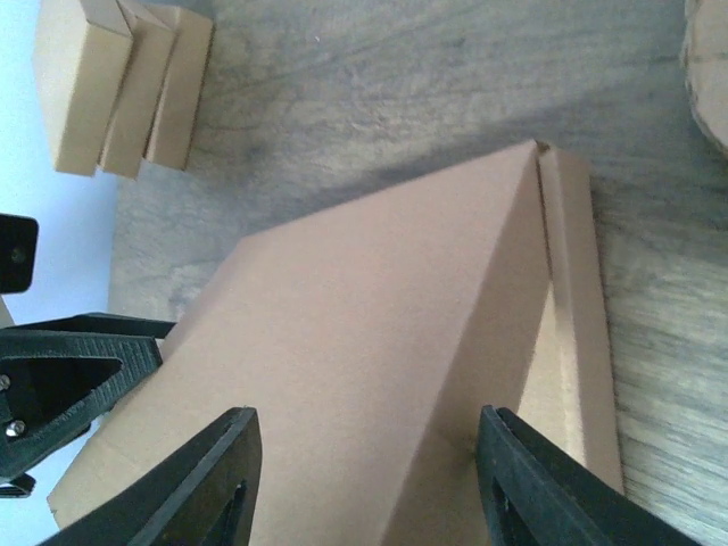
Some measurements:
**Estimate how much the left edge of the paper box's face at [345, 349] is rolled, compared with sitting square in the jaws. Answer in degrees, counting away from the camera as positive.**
36

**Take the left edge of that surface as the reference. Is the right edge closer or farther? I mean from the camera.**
closer

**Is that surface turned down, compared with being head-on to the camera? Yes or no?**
no

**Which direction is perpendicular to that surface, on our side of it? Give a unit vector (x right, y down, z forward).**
(-0.59, -0.65, -0.47)

